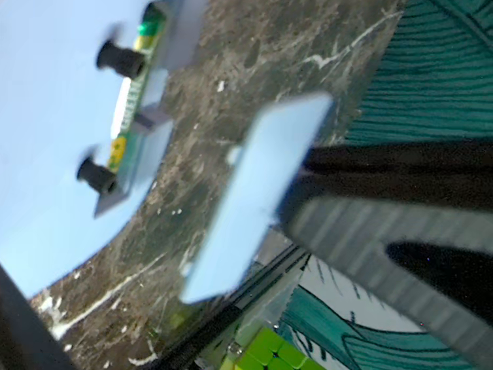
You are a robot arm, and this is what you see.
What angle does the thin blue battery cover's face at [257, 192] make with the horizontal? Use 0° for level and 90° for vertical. 17 degrees
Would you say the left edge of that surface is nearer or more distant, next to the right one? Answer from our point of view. nearer
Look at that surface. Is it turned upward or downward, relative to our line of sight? downward
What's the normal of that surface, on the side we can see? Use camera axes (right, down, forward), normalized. (0.68, 0.62, -0.39)
